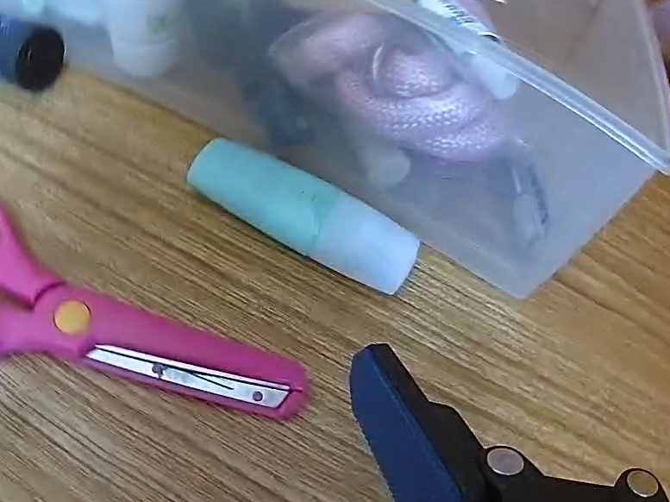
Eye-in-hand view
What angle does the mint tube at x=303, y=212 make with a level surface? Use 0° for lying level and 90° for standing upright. 2°
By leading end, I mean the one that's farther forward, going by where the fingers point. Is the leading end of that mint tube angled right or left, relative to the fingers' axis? Left
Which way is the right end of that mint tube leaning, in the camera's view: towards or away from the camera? Towards the camera
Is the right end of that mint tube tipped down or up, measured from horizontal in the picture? Down
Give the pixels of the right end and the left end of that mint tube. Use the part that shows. x=411, y=271 and x=194, y=156
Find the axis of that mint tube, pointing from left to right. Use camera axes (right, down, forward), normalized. x=0.87, y=0.47, z=-0.10
